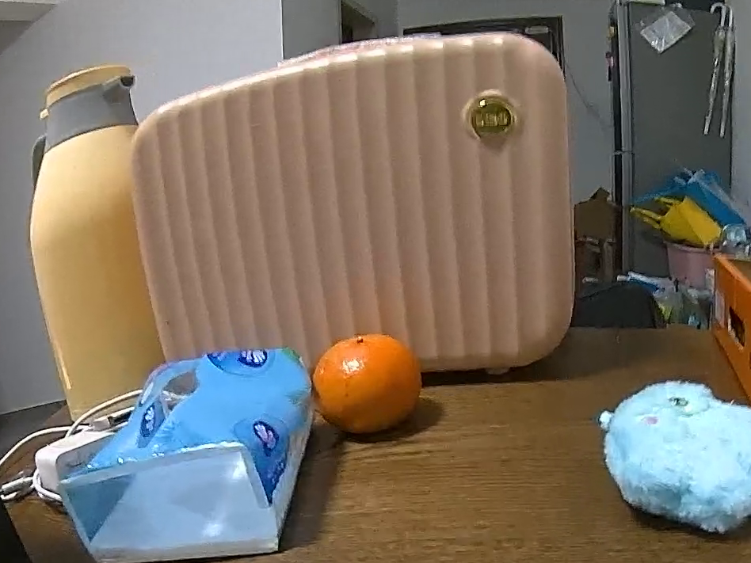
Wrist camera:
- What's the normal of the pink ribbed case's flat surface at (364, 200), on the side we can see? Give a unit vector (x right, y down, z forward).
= [-0.21, 0.20, -0.96]
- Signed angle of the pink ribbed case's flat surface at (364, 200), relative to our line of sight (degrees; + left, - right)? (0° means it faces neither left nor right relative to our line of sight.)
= 14
